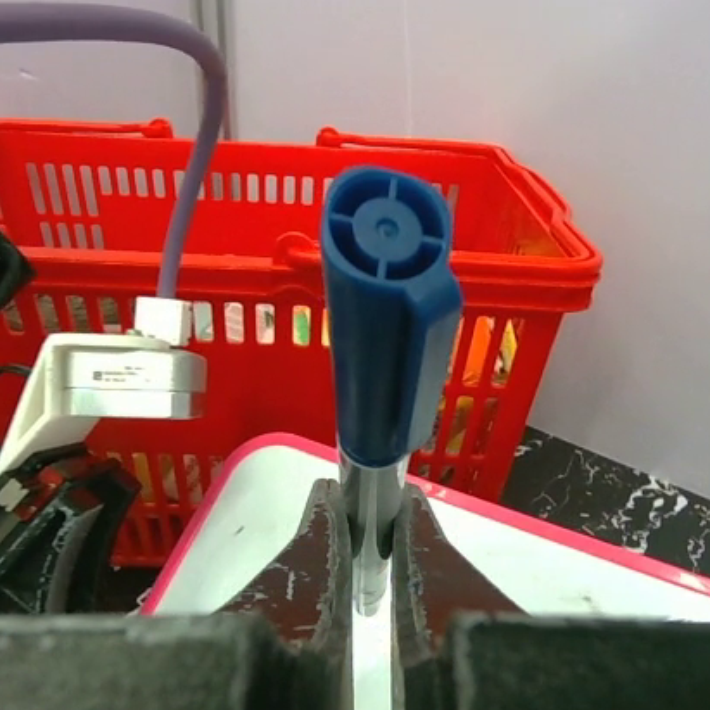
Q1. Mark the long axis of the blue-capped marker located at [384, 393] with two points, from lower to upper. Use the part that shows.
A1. [362, 613] and [406, 169]

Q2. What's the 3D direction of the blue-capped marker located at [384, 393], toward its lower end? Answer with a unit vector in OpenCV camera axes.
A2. [-0.01, 0.55, 0.83]

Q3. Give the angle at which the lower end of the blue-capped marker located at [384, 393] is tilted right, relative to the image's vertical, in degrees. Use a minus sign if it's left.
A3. -6

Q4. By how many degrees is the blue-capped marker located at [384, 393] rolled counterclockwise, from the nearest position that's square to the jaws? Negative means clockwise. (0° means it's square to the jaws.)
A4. -3

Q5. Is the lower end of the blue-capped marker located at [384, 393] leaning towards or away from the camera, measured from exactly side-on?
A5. away

